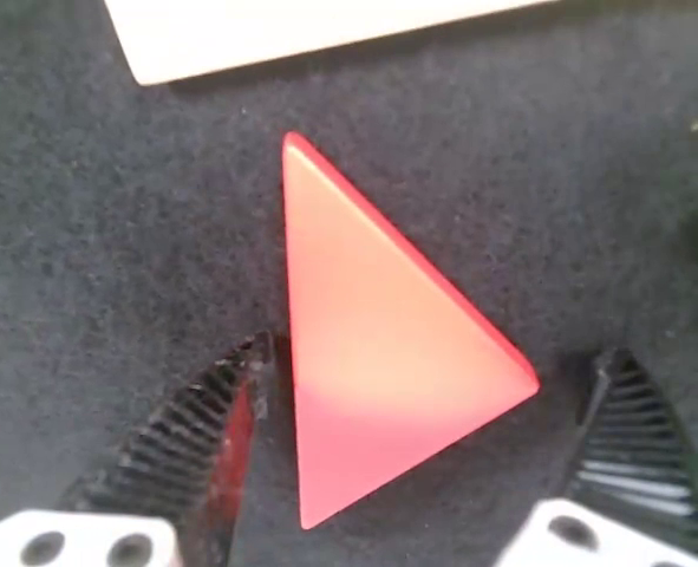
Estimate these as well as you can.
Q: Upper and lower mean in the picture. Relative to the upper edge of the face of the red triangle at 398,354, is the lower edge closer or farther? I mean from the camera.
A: Farther.
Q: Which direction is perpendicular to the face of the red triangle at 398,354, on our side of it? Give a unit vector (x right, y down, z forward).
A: x=0.03, y=0.38, z=-0.92
